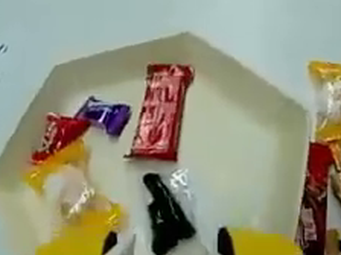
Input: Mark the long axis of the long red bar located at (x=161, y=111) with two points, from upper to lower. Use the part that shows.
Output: (x=171, y=60) and (x=152, y=161)
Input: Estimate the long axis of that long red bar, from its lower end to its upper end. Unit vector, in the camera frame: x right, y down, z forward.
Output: (0.14, -0.86, 0.50)
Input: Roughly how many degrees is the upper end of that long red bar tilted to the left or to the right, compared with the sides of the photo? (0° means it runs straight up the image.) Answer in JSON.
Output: {"direction": "right", "degrees": 10}
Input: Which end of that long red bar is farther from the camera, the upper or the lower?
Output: The upper end.
